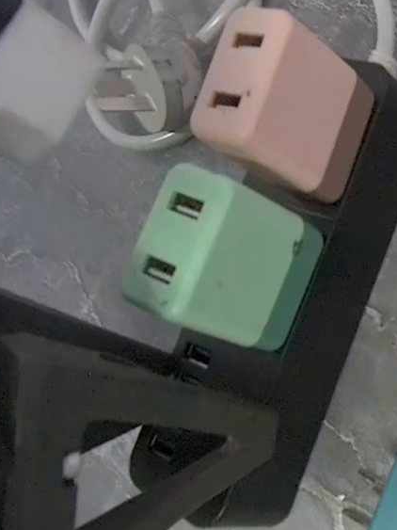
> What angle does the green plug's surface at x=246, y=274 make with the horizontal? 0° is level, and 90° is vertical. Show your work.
Normal (right, down, forward): [0.47, 0.25, -0.84]
Up: [-0.70, -0.29, -0.65]
Result: 82°
